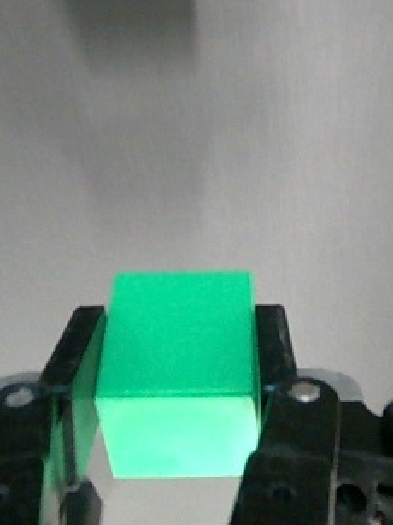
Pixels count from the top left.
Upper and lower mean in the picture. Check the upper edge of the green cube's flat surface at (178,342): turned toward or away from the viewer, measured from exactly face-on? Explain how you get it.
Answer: Normal (right, down, forward): x=-0.06, y=-0.76, z=-0.65
Result: away from the viewer
